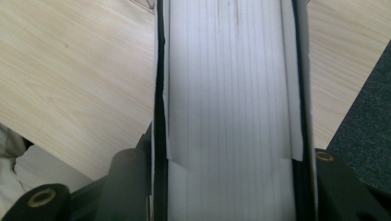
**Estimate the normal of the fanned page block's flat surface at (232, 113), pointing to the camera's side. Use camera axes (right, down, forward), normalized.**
x=-0.01, y=-0.07, z=-1.00

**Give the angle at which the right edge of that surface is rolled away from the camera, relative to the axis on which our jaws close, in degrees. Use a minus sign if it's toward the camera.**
-1

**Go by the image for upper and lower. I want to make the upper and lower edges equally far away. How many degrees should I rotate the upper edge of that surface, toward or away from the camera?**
turn it toward the camera by 3 degrees

